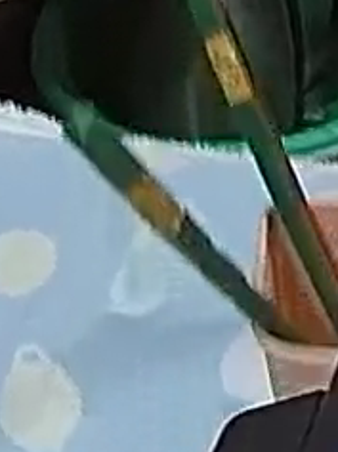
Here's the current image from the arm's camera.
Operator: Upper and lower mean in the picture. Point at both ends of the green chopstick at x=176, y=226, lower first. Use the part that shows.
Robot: x=293, y=343 and x=62, y=105
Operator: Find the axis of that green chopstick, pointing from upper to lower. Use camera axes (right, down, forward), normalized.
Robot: x=0.46, y=0.46, z=0.76
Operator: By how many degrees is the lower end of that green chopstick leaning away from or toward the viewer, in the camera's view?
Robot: away by 51 degrees
